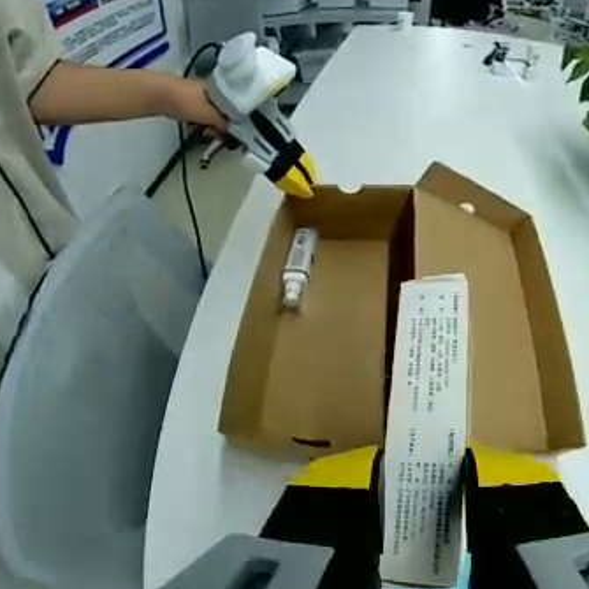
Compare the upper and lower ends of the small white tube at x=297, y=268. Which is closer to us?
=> Lower
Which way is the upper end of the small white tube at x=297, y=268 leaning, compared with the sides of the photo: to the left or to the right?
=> Right
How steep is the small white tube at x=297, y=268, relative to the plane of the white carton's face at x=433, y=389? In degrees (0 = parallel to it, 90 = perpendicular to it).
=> 1 deg
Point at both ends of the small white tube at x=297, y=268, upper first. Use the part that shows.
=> x=308, y=227 and x=287, y=308
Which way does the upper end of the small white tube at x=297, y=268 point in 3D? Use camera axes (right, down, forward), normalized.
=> [0.21, -0.84, 0.50]
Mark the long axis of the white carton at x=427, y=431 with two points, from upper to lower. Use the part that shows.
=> x=438, y=273 and x=414, y=585
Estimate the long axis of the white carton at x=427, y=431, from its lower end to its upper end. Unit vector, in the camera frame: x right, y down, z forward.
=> [0.26, -0.84, 0.48]
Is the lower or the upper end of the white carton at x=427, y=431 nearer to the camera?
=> Lower
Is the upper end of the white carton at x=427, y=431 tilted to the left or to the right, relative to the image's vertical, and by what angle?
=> Right by 4 deg
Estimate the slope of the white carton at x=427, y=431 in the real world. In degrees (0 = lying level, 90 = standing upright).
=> 4 deg
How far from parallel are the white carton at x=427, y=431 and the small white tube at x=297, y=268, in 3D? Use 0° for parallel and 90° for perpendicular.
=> 3 deg
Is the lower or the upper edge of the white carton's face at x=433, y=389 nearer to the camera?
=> Lower
